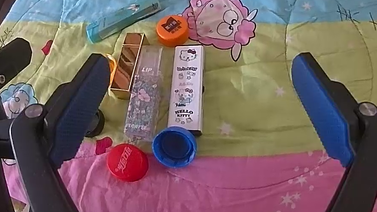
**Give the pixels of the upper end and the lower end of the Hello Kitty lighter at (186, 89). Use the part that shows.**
(189, 44) and (184, 134)

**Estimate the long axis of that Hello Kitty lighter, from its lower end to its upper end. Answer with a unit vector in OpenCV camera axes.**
x=0.05, y=-0.94, z=0.34

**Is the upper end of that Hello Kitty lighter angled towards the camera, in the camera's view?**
no

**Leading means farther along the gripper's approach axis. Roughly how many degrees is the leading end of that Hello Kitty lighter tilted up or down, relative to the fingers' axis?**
up by 28°

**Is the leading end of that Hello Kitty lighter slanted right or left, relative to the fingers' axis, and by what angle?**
right by 1°

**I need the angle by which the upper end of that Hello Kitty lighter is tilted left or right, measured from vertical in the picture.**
right by 3°

